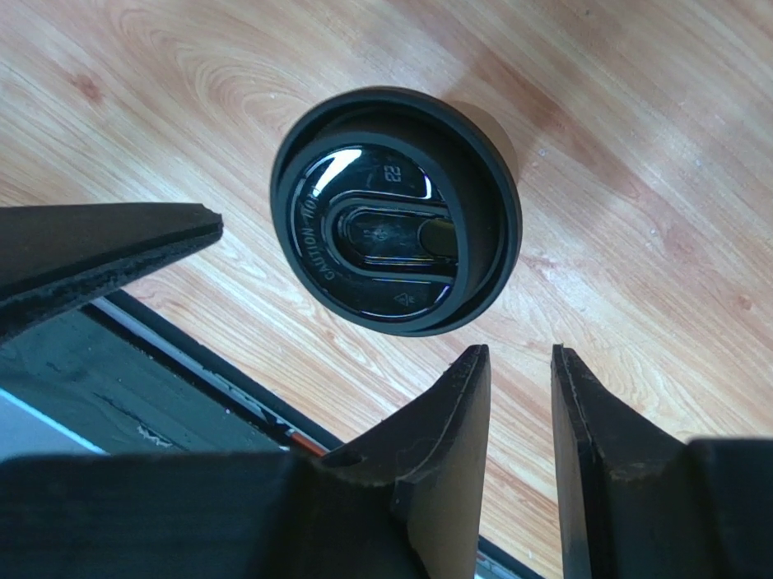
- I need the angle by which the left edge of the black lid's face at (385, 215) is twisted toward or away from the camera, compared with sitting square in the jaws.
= 7° away
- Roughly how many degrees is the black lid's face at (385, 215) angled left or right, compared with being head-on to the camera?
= 22° left
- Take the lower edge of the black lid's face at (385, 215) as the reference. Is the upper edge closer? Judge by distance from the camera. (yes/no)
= yes
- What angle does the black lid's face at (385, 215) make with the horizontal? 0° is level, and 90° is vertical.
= 4°
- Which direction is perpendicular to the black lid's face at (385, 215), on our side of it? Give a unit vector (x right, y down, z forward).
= [-0.34, 0.50, -0.80]
